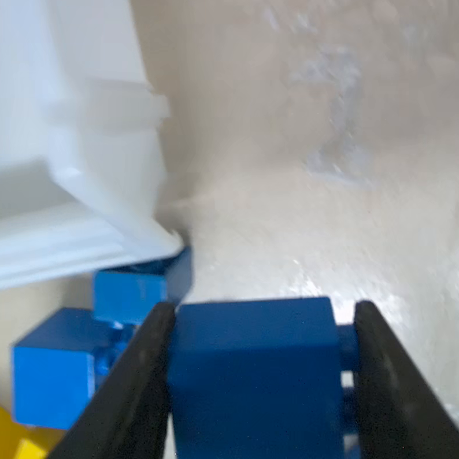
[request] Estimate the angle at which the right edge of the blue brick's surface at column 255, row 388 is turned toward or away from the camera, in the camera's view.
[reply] 1 deg toward.
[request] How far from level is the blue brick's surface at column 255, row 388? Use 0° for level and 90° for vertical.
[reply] 10 deg.
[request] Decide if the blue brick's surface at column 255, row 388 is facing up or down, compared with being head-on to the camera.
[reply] Down.
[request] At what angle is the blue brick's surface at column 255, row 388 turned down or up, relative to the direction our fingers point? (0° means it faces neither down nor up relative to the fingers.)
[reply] 22 deg up.
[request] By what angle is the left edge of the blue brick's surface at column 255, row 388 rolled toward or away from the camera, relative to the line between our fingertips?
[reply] 0 deg.
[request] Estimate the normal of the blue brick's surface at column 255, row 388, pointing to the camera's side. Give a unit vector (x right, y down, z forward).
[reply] [-0.08, 0.36, -0.93]
